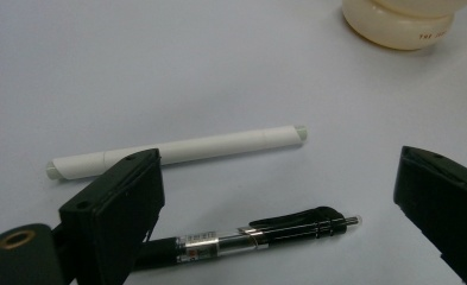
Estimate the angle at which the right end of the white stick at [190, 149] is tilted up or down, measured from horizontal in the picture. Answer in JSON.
{"direction": "up", "degrees": 7}
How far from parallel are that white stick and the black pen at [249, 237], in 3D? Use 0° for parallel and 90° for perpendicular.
1°
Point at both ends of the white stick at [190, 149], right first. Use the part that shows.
[307, 135] and [45, 166]
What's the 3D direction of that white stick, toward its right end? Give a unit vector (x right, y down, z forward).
(0.98, -0.11, 0.15)
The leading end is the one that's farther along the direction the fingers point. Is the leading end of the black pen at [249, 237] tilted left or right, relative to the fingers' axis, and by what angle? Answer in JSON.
{"direction": "right", "degrees": 75}
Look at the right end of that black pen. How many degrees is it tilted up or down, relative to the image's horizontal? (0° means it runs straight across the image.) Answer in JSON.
{"direction": "up", "degrees": 13}
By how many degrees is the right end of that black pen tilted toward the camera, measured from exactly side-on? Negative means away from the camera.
-11
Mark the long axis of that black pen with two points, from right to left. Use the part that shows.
[357, 212] and [134, 262]
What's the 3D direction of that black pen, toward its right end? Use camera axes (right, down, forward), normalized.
(0.98, -0.13, 0.16)
